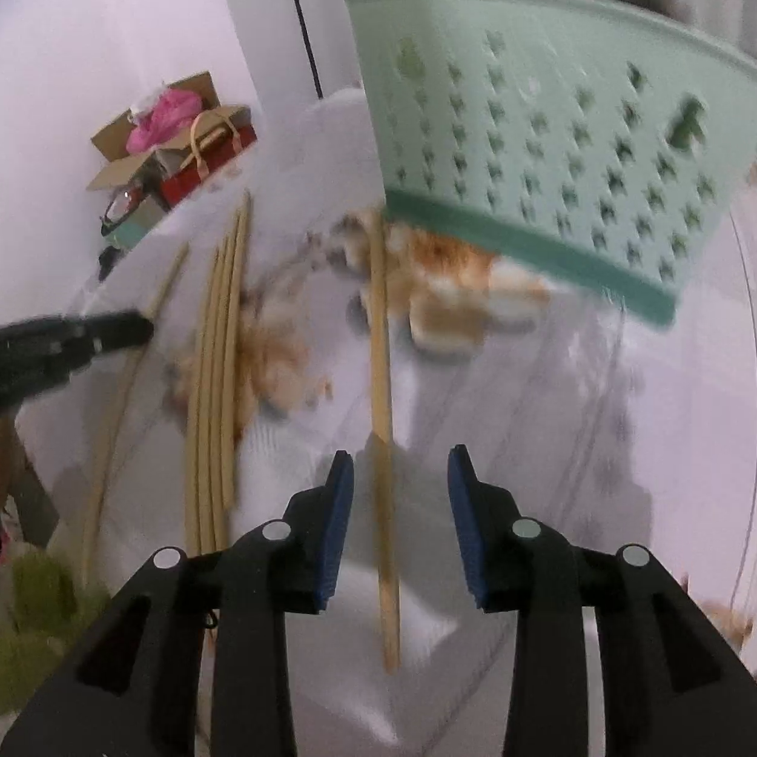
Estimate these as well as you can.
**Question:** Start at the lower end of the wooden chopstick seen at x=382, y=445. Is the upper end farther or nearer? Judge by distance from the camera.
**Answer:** Farther

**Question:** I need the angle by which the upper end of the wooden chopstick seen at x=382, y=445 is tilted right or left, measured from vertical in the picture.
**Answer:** Left by 2 deg

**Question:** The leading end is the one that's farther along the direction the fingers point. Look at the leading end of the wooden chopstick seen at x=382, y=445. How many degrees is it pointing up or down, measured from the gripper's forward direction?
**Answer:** Up by 45 deg

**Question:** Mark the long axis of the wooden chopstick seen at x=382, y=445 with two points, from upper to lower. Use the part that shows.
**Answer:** x=377, y=214 and x=391, y=672

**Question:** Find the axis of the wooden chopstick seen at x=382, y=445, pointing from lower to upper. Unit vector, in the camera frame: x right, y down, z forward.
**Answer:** [-0.02, -0.88, 0.48]

